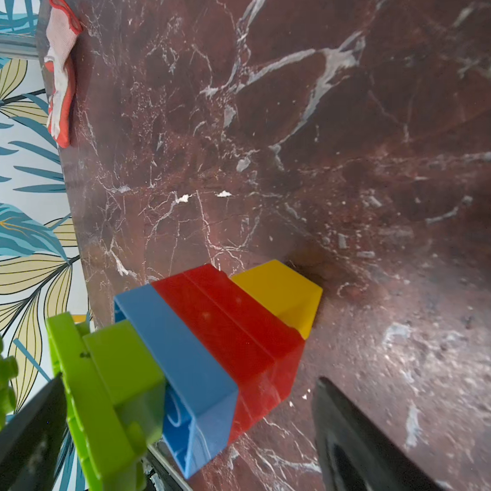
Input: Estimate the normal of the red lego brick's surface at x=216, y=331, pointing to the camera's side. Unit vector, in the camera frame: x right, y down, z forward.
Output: [0.17, -0.87, -0.46]
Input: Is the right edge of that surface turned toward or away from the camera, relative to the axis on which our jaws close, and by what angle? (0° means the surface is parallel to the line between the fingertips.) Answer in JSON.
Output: {"direction": "away", "degrees": 5}
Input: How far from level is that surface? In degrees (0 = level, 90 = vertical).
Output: 90°.
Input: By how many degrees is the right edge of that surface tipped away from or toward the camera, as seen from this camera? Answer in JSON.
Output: {"direction": "away", "degrees": 11}
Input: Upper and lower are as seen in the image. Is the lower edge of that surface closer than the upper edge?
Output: Yes.
